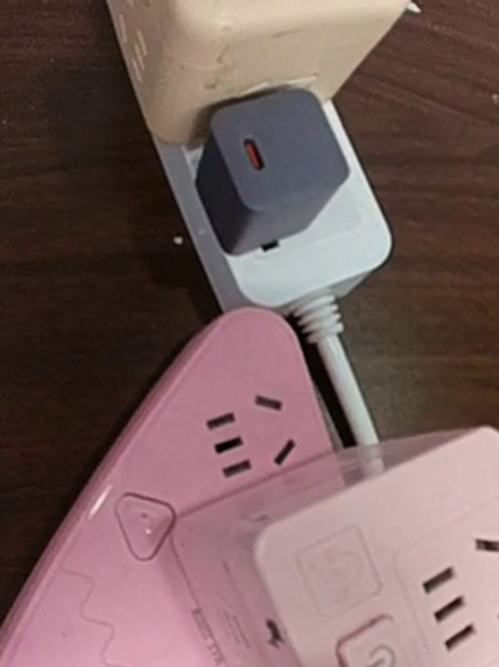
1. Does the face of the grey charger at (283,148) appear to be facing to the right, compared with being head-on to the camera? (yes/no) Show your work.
Normal (right, down, forward): [0.16, -0.15, -0.97]
Result: Yes
